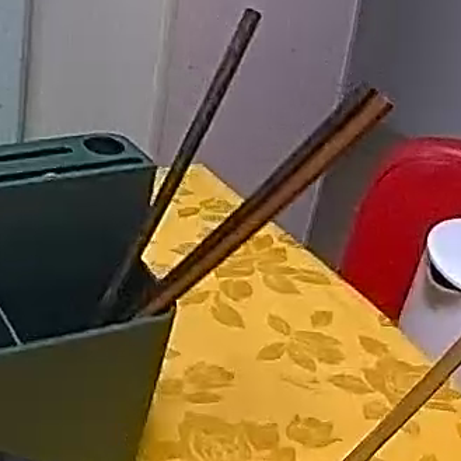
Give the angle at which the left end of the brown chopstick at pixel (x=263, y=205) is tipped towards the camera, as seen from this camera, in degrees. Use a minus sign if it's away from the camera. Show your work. Ends: left (x=139, y=316); right (x=382, y=91)
Axis, right to left (right, down, forward): [-0.73, 0.65, 0.22]
Result: -10
